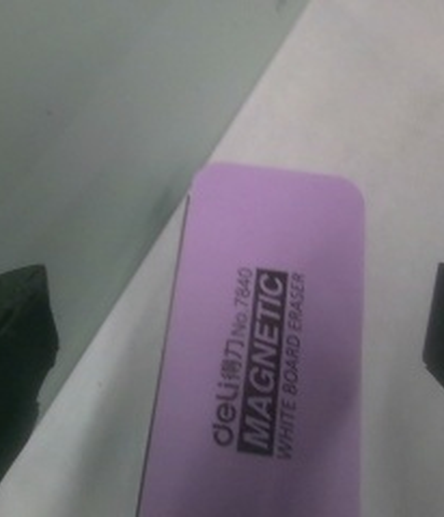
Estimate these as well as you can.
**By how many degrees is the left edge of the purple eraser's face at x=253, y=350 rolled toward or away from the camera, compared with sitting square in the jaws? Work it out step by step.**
Normal (right, down, forward): (0.06, -0.35, -0.94)
Line between the fingertips: (1.00, 0.00, 0.06)
Result: 0 deg

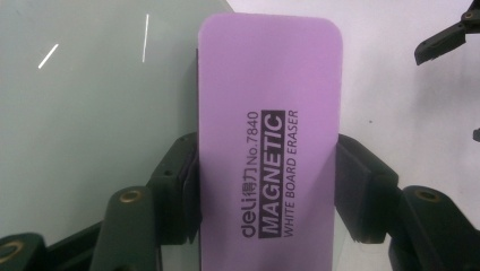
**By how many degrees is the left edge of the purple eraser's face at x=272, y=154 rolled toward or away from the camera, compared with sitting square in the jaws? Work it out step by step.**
Normal (right, down, forward): (0.10, 0.09, -0.99)
Line between the fingertips: (1.00, 0.00, 0.00)
Result: toward by 6 deg

